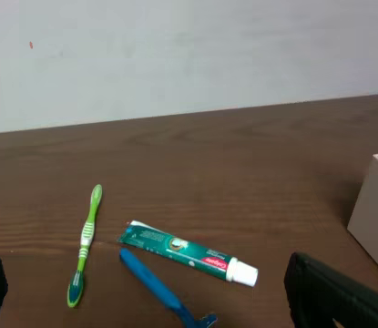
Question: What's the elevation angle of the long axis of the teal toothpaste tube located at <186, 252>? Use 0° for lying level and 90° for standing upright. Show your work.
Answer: Ends: right <256, 279>; left <123, 228>
Axis, left to right (right, down, forward): [0.89, 0.19, -0.41]
Up: [-0.02, -0.84, -0.54]
Result: 3 degrees

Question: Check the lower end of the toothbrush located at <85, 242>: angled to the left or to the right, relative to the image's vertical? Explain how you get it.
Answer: Ends: lower <71, 307>; upper <98, 184>
Result: to the left

